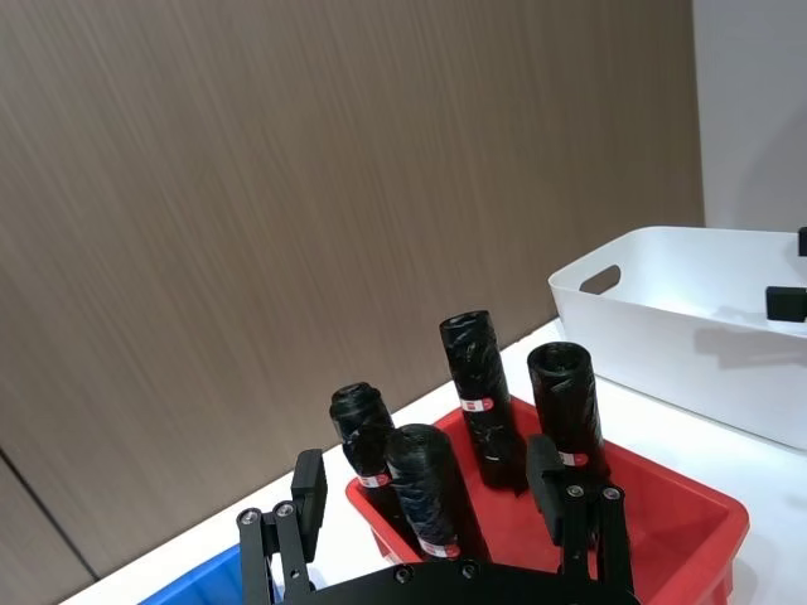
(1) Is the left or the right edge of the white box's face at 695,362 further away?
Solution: the left edge
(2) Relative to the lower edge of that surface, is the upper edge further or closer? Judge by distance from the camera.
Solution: closer
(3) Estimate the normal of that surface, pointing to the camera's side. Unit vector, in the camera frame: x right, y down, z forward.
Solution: x=-0.79, y=0.50, z=-0.34
